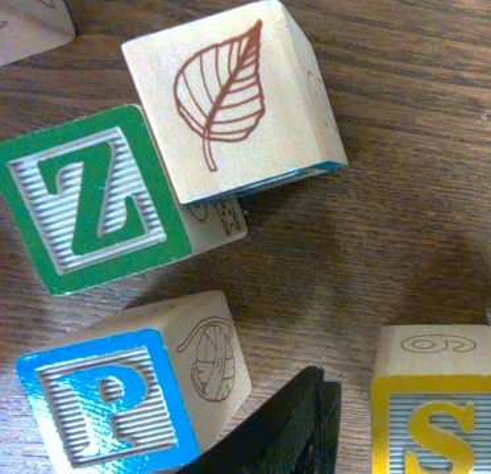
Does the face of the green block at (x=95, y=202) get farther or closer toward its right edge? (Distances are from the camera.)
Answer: closer
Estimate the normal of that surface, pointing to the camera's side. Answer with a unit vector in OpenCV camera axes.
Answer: x=-0.34, y=0.09, z=-0.94
